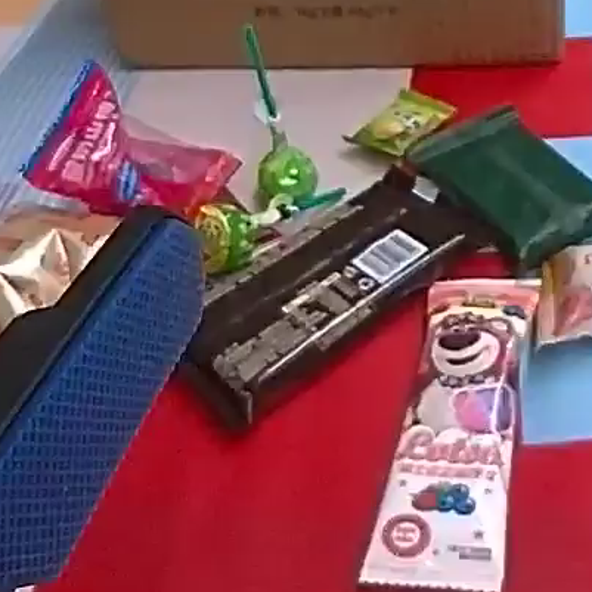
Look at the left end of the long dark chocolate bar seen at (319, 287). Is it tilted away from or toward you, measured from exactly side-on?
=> toward me
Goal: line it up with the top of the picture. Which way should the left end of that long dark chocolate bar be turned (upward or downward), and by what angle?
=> turn it 40° upward
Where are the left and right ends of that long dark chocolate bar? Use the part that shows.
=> (195, 390) and (444, 182)
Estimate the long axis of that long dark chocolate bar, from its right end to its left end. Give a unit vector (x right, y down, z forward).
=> [-0.71, 0.60, -0.36]
